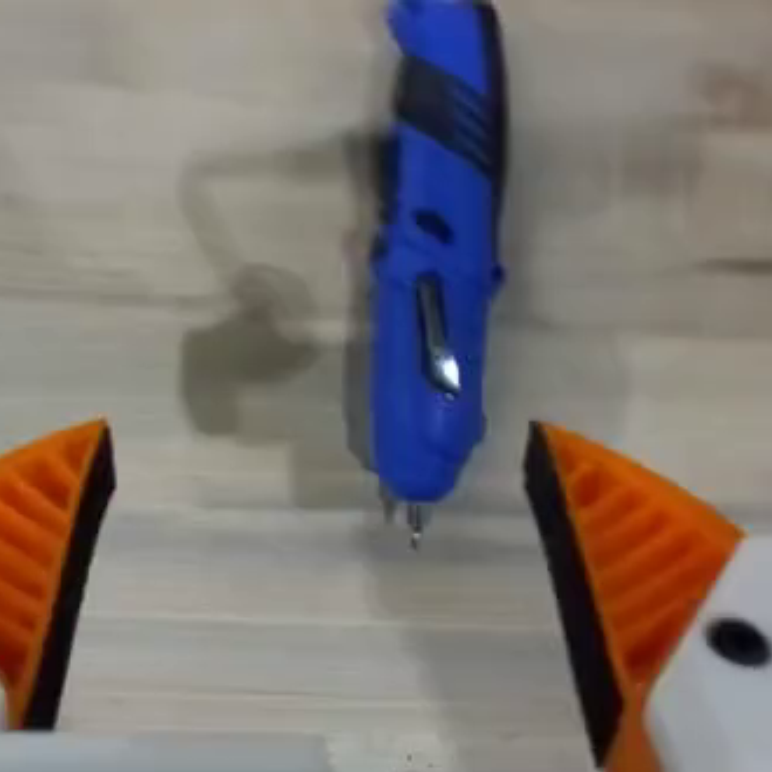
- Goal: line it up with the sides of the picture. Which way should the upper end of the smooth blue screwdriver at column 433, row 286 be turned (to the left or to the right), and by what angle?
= turn it 4° left
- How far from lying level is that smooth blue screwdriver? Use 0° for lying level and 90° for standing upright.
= 3°
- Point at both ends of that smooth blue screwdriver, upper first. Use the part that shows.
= column 453, row 1 and column 415, row 546
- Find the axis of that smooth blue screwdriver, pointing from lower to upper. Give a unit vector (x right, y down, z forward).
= (0.06, -0.99, -0.09)
